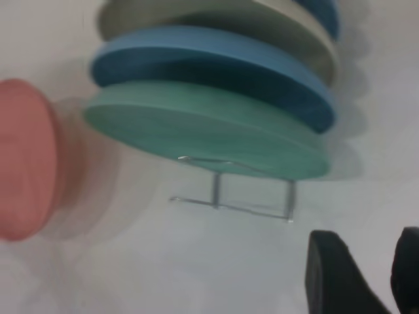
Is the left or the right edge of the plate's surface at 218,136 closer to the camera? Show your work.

Normal (right, down, forward): [-0.22, 0.96, -0.20]
Result: The right edge

